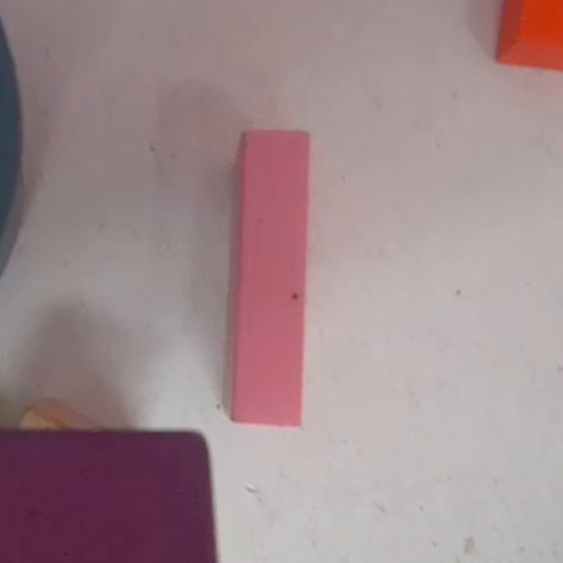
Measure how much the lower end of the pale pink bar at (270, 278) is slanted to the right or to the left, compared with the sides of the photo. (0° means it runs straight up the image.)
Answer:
to the left by 3°
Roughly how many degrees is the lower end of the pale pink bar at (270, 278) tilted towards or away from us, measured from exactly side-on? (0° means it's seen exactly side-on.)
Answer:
towards us by 5°
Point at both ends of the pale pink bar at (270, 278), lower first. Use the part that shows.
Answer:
(264, 424) and (277, 130)
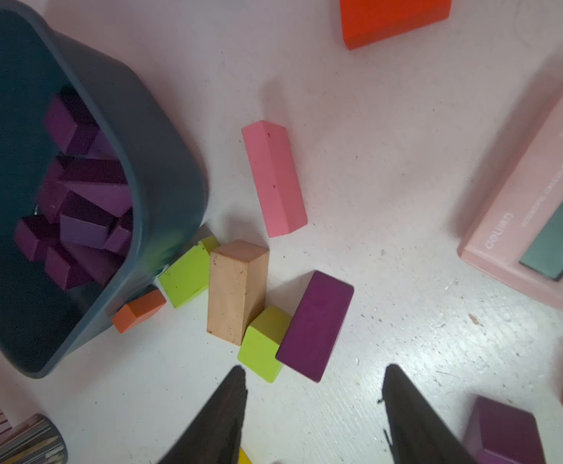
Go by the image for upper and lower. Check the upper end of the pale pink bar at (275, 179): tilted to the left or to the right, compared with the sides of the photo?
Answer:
to the left
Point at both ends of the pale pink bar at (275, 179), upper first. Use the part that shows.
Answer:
(263, 120) and (287, 233)
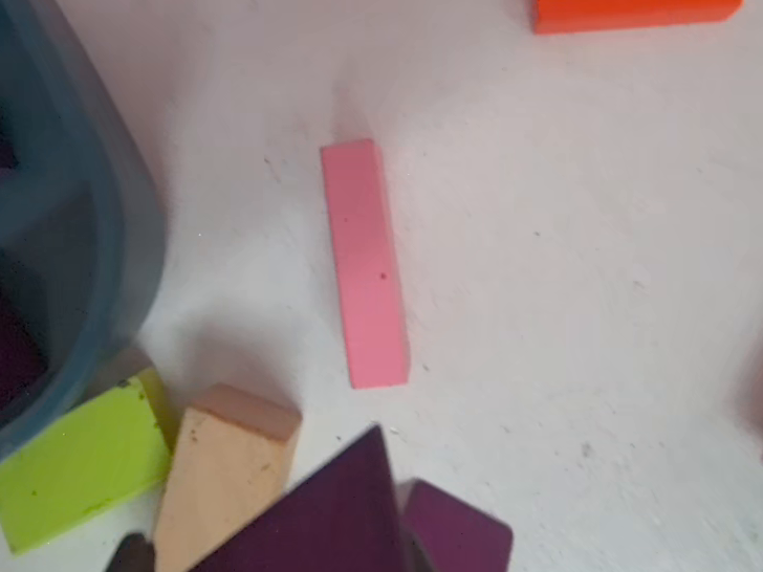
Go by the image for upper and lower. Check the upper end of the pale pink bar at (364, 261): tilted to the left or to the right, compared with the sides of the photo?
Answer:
to the left
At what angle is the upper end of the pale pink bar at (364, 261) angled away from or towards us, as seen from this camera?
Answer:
towards us by 2°
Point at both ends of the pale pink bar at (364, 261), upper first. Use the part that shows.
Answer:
(347, 142) and (382, 386)
